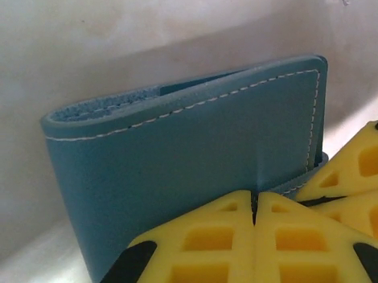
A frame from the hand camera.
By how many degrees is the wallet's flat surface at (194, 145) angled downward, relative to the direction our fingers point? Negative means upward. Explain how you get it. Normal (right, down, forward): x=0.40, y=0.44, z=-0.80
Fingers: x=0.17, y=-0.57, z=0.80
Result: -4
